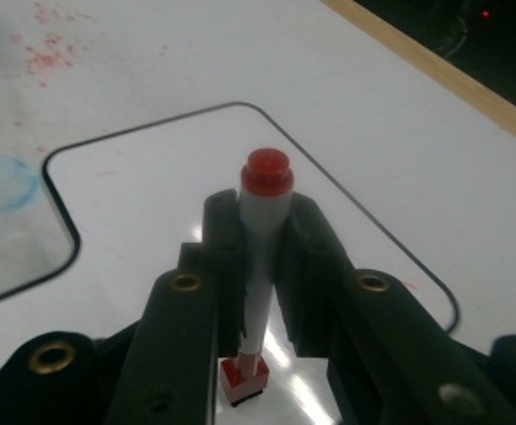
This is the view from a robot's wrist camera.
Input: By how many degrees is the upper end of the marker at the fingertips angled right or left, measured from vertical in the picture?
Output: right by 6 deg
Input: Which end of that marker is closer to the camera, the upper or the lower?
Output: upper
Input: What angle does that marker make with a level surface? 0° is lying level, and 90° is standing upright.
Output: 73 deg
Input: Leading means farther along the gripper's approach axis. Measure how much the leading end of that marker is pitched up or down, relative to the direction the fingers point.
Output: down by 74 deg
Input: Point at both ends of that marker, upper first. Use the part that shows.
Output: (x=272, y=149) and (x=245, y=406)
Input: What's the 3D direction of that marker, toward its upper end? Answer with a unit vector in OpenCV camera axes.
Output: (0.08, -0.82, -0.56)
